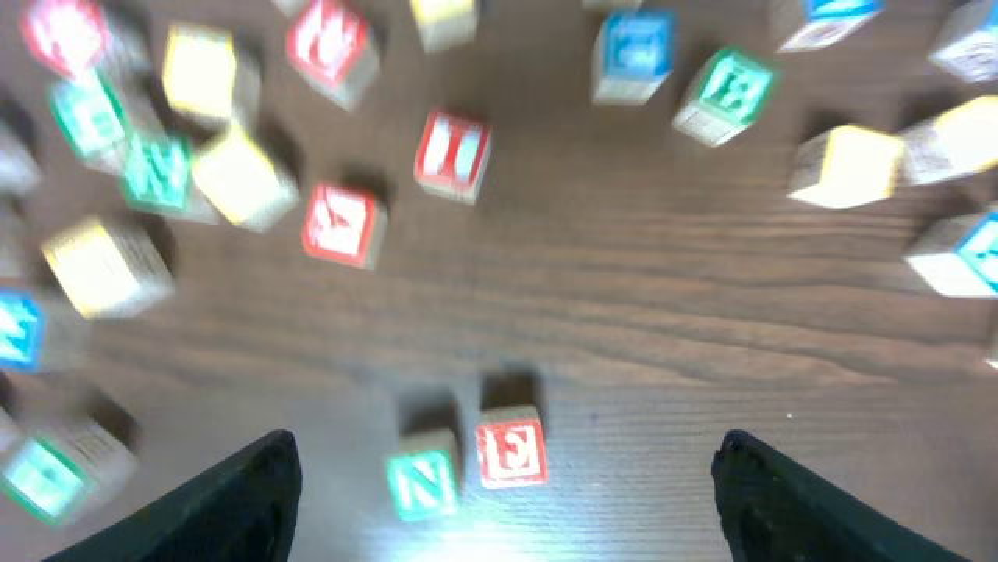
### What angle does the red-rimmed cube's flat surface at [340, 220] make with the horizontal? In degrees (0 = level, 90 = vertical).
4 degrees

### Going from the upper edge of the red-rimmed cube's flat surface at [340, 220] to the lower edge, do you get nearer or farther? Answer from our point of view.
nearer

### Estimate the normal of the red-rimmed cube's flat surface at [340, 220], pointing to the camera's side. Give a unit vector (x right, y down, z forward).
(-0.01, -0.09, -1.00)

